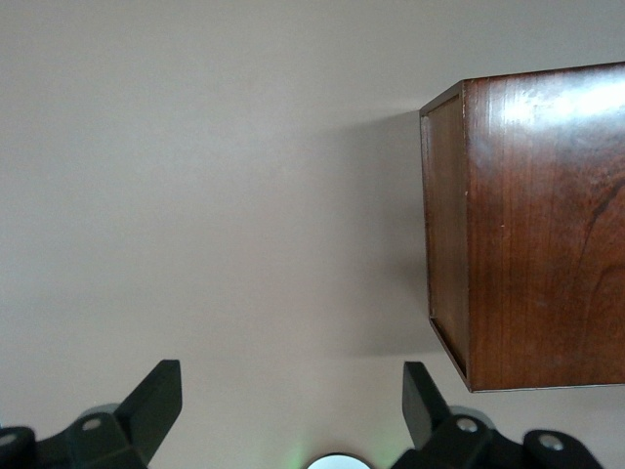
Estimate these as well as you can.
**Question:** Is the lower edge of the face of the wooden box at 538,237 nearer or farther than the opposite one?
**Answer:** farther

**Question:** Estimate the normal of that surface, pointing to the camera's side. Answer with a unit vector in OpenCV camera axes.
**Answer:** x=-0.07, y=0.18, z=-0.98

